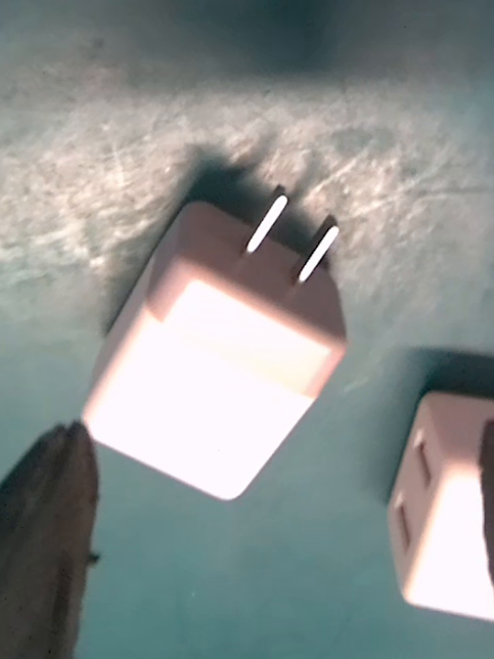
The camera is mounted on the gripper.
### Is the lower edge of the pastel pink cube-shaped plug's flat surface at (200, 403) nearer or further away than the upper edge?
further away

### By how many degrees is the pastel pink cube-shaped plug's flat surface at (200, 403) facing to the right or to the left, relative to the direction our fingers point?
1 degree right

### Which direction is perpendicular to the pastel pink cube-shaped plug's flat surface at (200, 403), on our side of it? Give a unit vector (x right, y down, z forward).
[-0.01, 0.59, -0.80]

